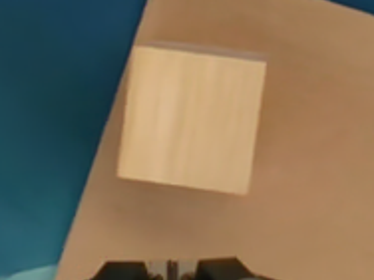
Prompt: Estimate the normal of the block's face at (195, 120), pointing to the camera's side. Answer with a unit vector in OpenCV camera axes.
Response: [-0.03, 0.17, -0.99]

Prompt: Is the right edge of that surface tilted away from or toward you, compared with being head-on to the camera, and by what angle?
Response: 1° toward

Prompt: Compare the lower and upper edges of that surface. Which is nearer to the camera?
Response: upper

